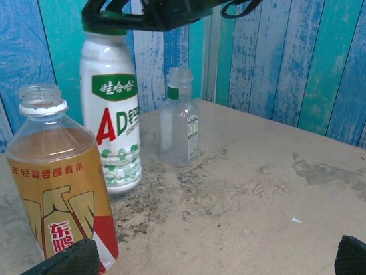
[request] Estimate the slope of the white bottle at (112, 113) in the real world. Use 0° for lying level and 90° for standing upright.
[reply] 89 degrees.
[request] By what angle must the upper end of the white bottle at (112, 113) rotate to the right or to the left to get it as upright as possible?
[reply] Turn it right by 1 degree.
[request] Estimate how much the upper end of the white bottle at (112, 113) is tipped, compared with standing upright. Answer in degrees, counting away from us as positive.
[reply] 0
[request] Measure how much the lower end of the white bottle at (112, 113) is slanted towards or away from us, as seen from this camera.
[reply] Away by 21 degrees.
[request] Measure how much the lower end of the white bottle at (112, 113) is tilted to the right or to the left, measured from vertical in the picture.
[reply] Right by 7 degrees.
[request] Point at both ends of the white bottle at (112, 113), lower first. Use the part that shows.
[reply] (123, 192) and (102, 24)
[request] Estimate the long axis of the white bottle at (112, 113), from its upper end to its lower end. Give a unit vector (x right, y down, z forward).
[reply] [-0.01, 0.91, 0.41]
